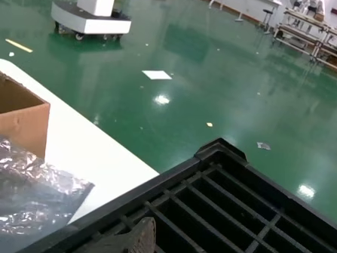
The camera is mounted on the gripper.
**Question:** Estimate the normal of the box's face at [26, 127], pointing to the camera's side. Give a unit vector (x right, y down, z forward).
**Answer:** x=0.77, y=0.46, z=-0.44

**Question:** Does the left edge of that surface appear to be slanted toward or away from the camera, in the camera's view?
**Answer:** Toward the camera.

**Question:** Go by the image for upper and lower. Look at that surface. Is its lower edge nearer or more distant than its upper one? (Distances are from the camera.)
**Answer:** More distant.

